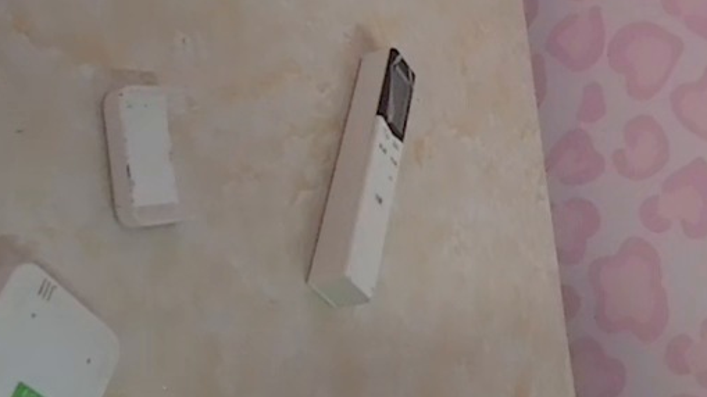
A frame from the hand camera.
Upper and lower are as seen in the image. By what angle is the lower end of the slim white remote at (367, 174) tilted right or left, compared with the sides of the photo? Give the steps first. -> Ends: lower (340, 306); upper (393, 48)
Result: 12 degrees left
